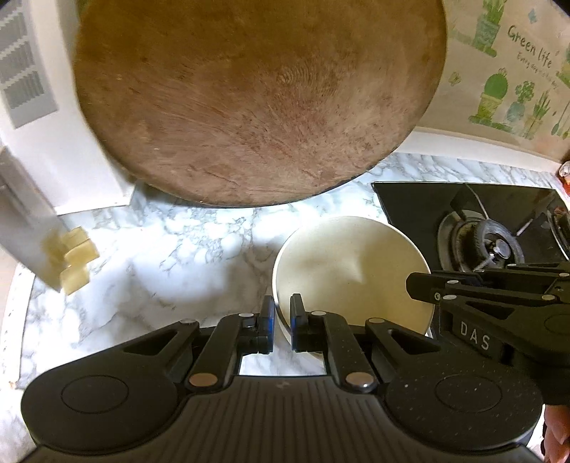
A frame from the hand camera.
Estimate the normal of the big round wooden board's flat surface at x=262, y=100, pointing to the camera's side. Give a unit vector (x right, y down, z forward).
x=0.20, y=0.83, z=-0.53

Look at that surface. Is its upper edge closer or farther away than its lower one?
Closer

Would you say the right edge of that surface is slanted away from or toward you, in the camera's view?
Away

